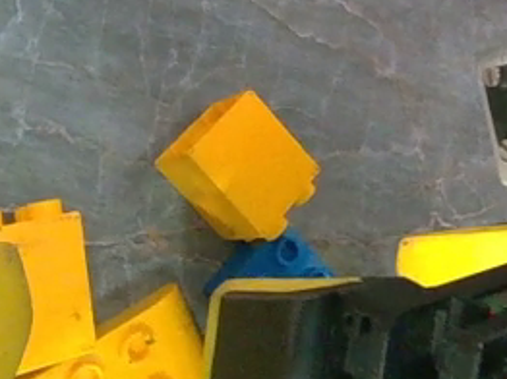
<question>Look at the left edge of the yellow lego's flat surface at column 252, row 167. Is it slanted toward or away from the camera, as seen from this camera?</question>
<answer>Toward</answer>
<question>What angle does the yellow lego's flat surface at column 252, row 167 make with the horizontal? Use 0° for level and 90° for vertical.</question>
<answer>1°</answer>
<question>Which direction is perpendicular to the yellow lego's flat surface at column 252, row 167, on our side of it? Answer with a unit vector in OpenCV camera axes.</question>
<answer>x=0.46, y=-0.06, z=-0.89</answer>
